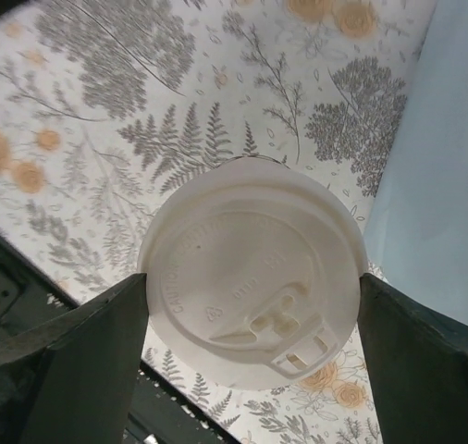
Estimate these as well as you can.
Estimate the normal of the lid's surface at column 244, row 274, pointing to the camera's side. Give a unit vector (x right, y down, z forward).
[-0.08, 0.26, -0.96]
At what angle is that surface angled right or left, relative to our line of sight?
3° left.
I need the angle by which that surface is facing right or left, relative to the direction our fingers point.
2° left.
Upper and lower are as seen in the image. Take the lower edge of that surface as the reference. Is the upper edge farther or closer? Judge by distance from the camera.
Closer.
